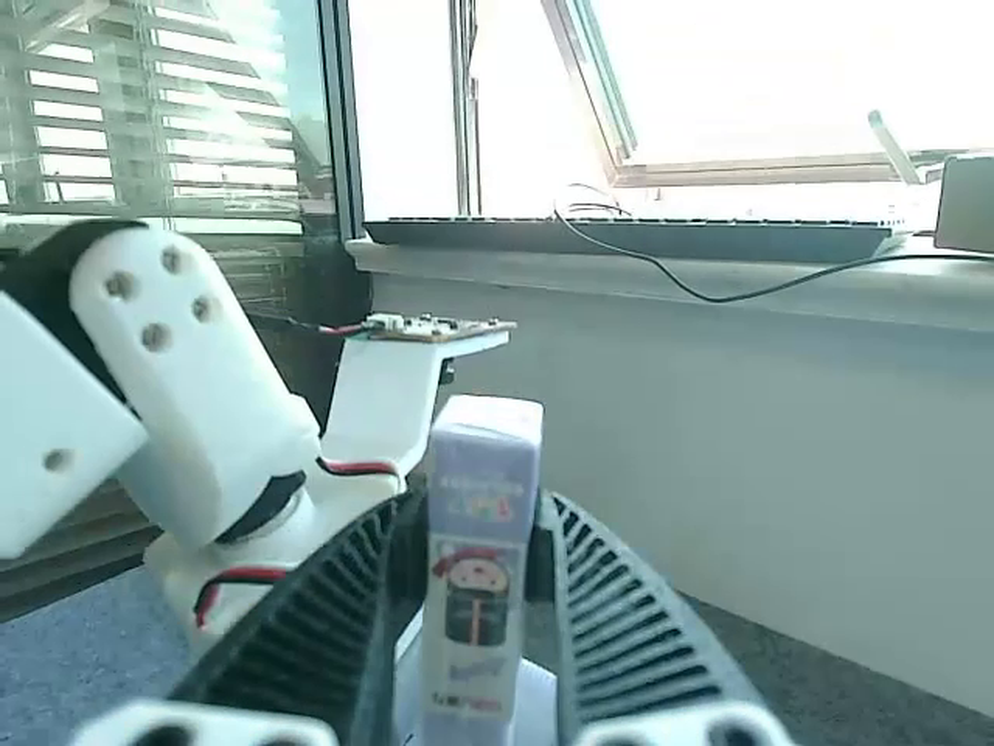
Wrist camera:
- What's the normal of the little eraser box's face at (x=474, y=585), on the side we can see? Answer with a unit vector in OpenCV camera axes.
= [-0.13, 0.27, -0.95]
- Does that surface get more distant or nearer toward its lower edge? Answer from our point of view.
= More distant.
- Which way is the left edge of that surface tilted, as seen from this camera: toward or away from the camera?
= Away from the camera.
